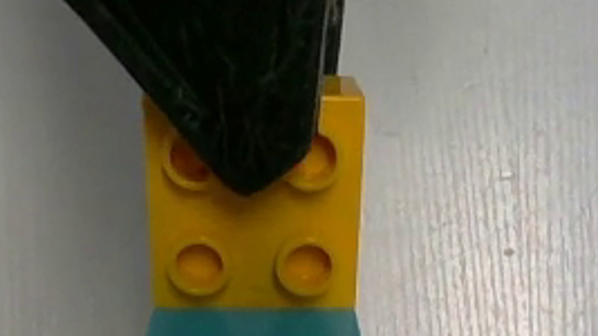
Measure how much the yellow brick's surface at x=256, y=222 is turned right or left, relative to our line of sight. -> left by 4°
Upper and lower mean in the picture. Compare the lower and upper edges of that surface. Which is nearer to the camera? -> the upper edge
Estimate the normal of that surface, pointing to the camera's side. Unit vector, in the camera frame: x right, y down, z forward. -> x=-0.02, y=0.24, z=-0.97
